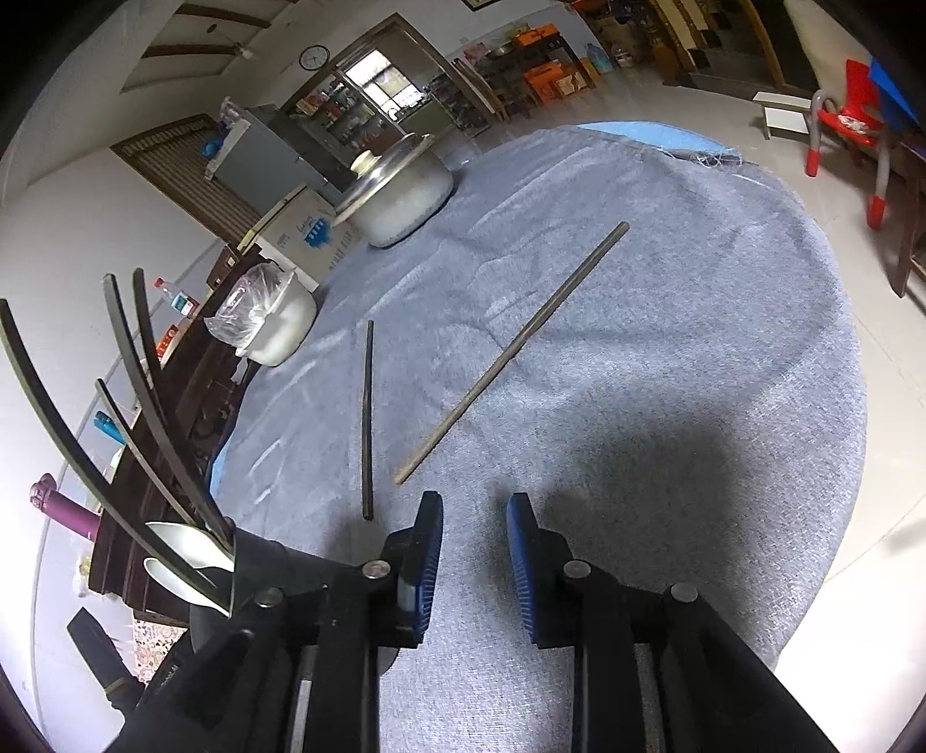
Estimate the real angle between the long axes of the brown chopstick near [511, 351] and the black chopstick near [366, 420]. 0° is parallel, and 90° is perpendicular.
68 degrees
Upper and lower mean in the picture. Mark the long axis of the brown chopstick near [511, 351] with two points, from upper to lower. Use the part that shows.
[626, 221] and [395, 483]
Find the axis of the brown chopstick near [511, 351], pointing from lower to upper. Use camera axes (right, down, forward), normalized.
[0.66, -0.75, 0.00]
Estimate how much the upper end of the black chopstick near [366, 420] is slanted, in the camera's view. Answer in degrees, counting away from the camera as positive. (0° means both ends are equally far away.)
47
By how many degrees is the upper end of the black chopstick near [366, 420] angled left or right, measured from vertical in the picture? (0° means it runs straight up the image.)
1 degree right
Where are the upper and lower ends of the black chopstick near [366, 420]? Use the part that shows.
[370, 320] and [368, 521]
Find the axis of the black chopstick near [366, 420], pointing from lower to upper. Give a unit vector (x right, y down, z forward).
[-0.17, -0.65, 0.74]
